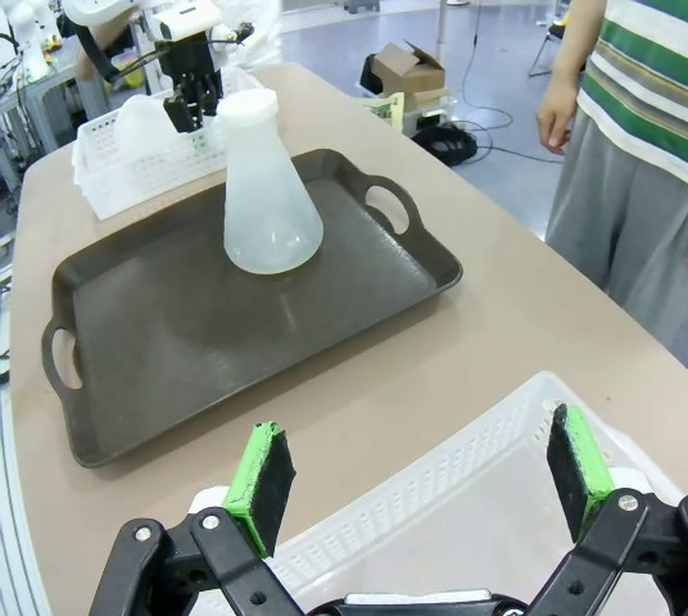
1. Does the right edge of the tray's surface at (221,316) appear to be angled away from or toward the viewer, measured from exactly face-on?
Toward the viewer
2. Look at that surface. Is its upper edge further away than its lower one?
Yes
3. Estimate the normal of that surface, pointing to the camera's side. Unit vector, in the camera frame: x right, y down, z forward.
x=-0.09, y=-0.65, z=-0.76
